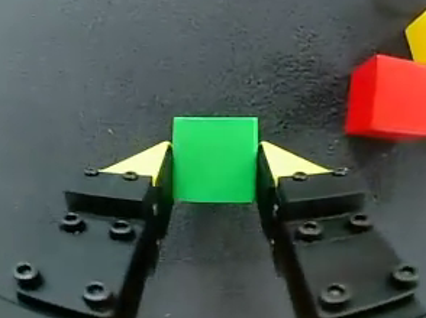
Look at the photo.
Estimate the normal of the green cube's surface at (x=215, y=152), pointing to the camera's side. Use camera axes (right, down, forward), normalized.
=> [-0.03, -0.12, -0.99]
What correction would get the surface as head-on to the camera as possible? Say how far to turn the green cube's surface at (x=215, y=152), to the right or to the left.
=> Turn it right by 1 degree
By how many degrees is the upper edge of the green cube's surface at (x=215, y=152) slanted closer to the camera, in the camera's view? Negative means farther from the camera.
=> -8
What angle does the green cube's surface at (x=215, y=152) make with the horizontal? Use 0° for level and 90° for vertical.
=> 10 degrees
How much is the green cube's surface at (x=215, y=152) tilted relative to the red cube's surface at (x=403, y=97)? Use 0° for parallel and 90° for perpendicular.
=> 9 degrees
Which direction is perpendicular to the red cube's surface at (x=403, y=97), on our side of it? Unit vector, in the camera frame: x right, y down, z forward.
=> [-0.09, 0.03, -1.00]
